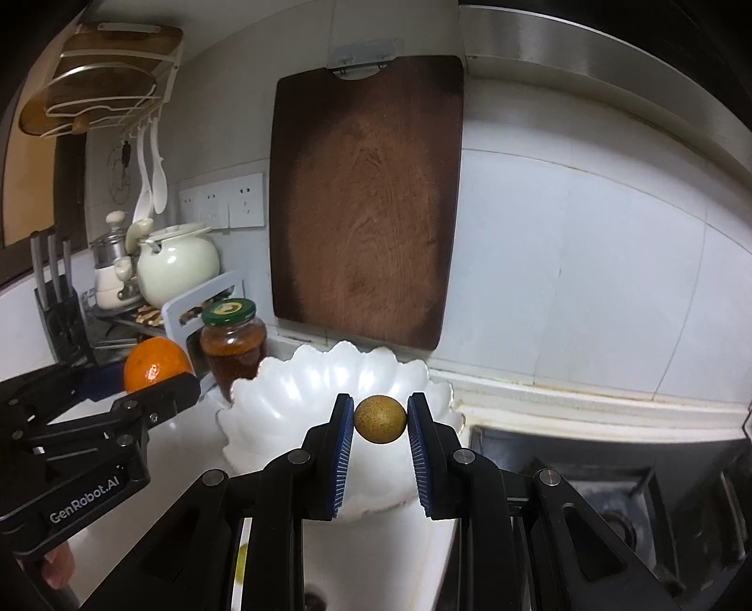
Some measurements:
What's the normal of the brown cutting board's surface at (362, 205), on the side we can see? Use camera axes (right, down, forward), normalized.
[-0.35, 0.33, -0.88]
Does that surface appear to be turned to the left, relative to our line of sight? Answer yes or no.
Yes
